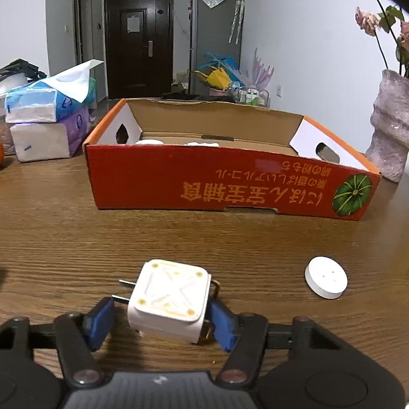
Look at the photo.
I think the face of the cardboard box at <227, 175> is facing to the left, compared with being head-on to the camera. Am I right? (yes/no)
no

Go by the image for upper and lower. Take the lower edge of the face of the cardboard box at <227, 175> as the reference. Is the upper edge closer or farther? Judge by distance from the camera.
closer

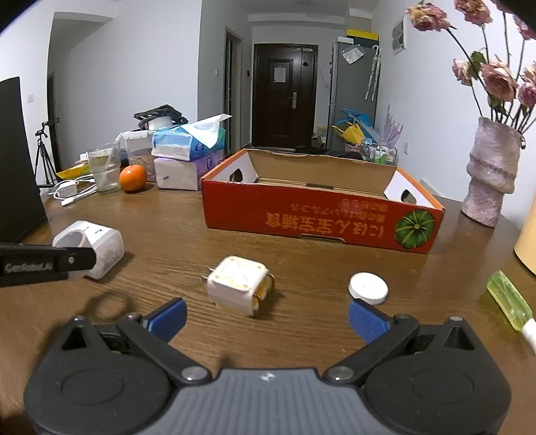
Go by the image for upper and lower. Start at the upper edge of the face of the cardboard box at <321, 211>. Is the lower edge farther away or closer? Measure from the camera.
farther away

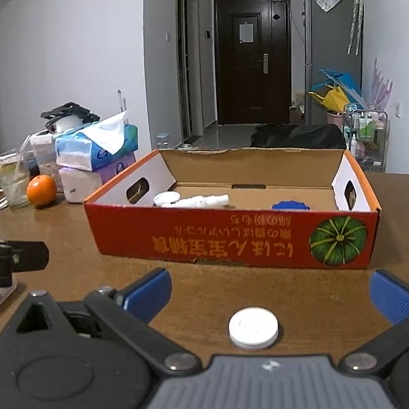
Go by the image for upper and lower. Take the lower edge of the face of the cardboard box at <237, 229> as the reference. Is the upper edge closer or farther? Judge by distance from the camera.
closer

